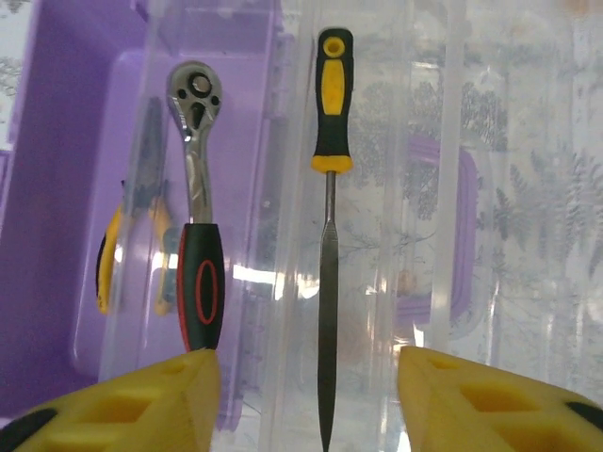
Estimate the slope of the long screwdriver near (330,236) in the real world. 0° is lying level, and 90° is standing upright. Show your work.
Ends: upper (334,28); lower (325,451)
Axis, lower to upper (right, down, forward): [0.02, -1.00, 0.04]
Up: [-0.09, -0.10, -0.99]
Result: 4°.
